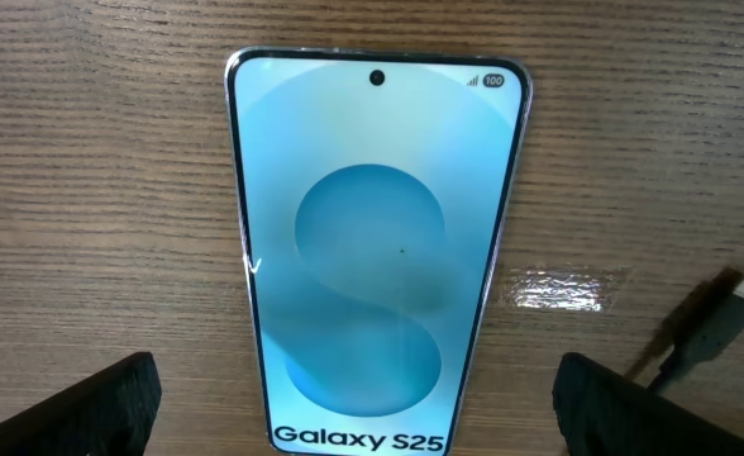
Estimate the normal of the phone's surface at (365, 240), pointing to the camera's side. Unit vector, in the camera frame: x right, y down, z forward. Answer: (-0.01, 0.46, -0.89)
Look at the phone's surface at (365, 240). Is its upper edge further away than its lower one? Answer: No.
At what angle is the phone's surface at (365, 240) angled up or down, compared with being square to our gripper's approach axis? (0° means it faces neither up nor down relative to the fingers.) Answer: Down by 2°.
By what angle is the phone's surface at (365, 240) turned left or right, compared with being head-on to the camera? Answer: Left by 1°.
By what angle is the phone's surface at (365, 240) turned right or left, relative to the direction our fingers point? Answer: Left by 1°.
